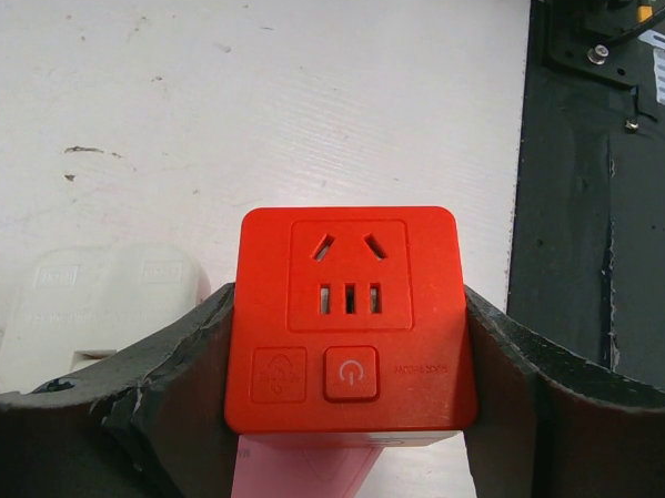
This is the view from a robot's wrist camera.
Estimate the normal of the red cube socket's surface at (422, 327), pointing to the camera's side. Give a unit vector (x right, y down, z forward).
x=-0.03, y=-0.42, z=-0.91
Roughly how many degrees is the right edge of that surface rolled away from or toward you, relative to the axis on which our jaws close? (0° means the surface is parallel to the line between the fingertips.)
1 degree away
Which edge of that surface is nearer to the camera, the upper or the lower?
lower
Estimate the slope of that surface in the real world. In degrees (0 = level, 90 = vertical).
10 degrees
